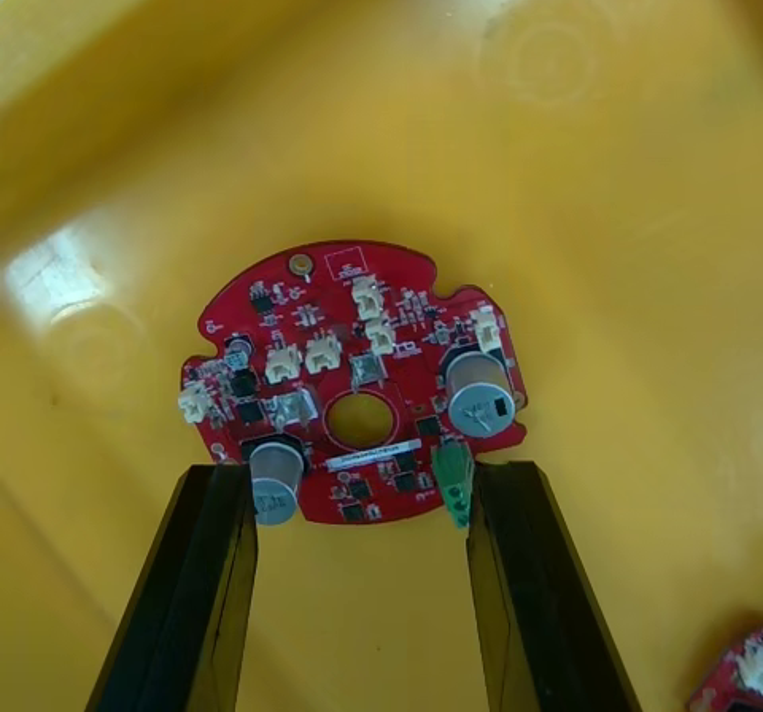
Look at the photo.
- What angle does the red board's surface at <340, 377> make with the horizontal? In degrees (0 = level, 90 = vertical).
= 9 degrees
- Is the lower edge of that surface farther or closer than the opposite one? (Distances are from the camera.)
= farther
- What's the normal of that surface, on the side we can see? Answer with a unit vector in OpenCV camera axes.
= (-0.01, 0.53, -0.85)
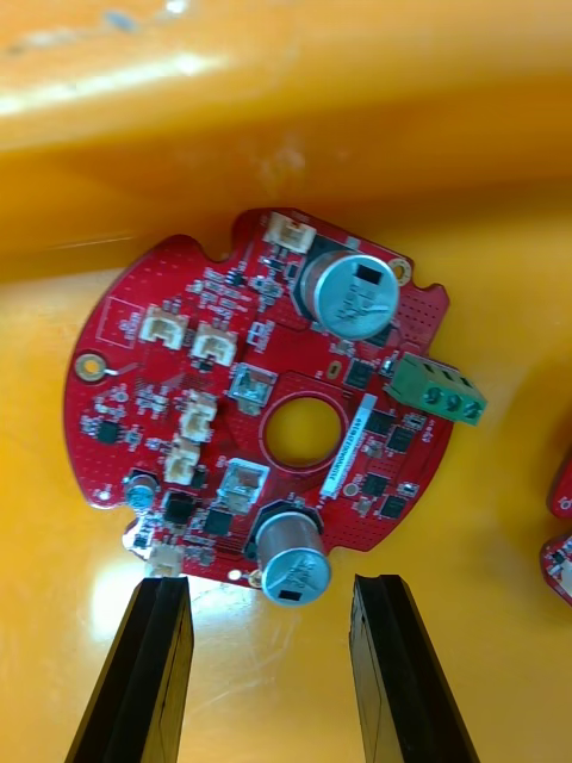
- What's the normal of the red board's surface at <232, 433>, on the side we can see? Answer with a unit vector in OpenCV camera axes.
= (0.18, 0.32, -0.93)
